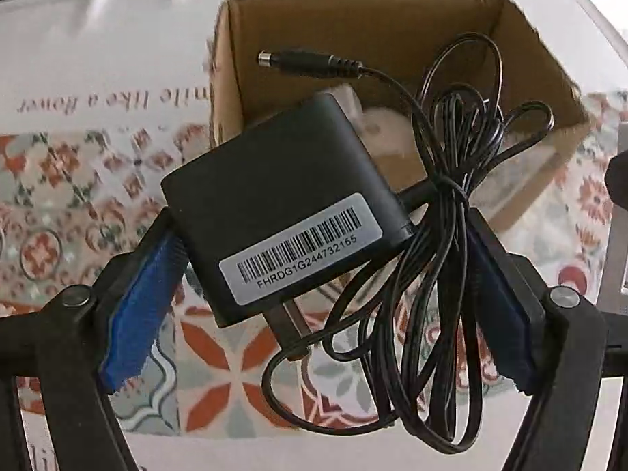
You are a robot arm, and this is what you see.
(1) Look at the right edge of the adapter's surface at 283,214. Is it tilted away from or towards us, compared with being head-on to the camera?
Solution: towards us
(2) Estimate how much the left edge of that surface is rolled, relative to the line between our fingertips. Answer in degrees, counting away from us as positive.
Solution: 7
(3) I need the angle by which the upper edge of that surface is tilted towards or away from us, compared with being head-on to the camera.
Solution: away from us by 5 deg
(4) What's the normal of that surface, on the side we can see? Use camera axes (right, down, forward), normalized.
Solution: [-0.12, -0.03, -0.99]
